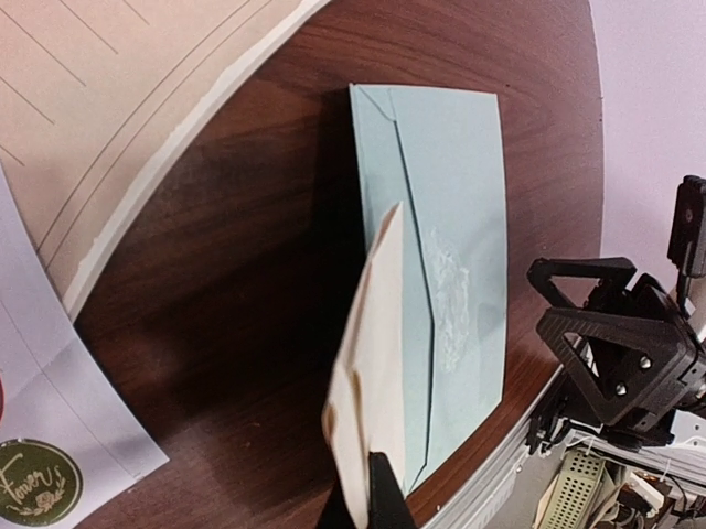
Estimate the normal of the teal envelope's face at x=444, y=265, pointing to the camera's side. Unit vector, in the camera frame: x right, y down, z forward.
(0.67, 0.14, -0.73)
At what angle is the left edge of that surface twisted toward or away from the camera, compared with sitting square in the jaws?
44 deg toward
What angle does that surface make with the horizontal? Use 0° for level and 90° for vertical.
0 deg
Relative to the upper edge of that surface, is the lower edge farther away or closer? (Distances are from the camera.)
farther away
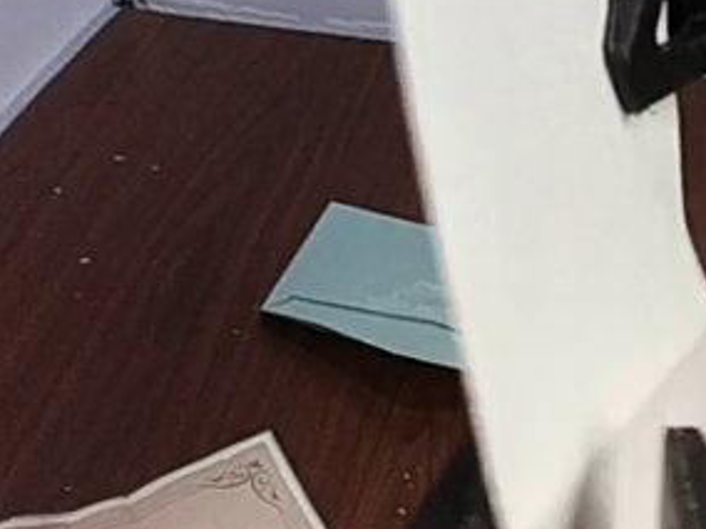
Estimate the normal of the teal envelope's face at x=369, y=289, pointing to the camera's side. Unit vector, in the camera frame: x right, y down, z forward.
(-0.09, -0.69, -0.72)
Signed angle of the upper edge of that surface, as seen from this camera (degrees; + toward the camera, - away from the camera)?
-42
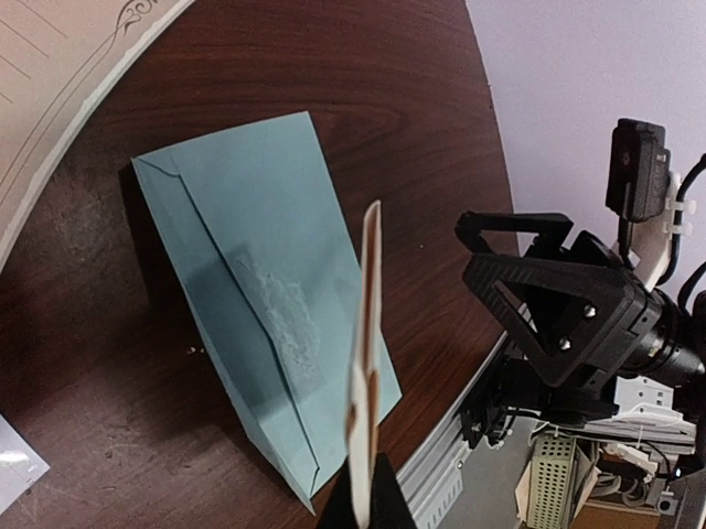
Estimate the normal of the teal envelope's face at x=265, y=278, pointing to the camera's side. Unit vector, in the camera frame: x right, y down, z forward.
(0.74, -0.02, -0.67)
